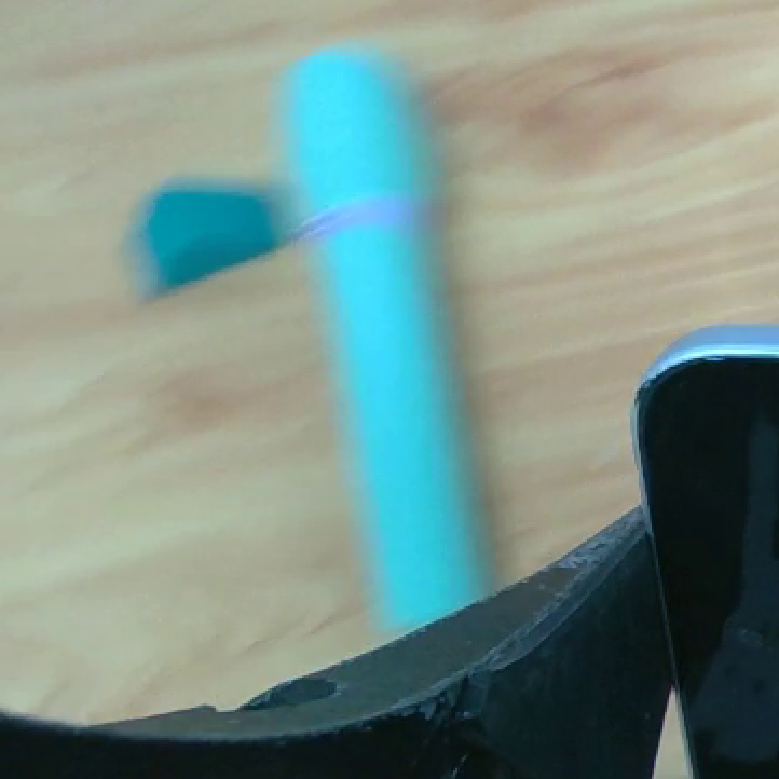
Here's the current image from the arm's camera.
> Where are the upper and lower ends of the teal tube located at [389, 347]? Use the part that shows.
[336, 51] and [440, 622]
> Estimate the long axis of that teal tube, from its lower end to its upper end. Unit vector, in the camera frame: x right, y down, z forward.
[-0.15, -0.95, 0.29]
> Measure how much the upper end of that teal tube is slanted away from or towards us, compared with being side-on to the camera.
Away by 20 deg
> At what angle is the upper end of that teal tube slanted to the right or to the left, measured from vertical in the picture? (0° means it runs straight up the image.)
Left by 10 deg
